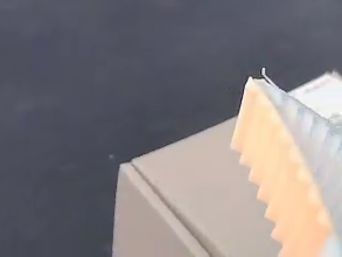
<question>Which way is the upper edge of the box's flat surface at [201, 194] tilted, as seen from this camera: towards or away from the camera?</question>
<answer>away from the camera</answer>
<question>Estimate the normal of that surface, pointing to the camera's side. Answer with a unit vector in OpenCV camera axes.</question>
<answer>x=0.07, y=-0.76, z=-0.64</answer>
